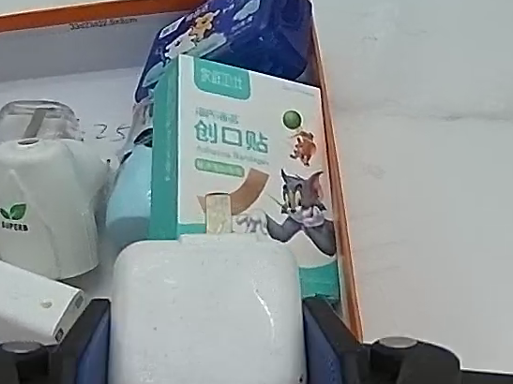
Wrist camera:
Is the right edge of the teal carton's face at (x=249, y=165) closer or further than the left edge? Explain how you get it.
Normal (right, down, forward): x=0.44, y=-0.39, z=-0.81
Result: further
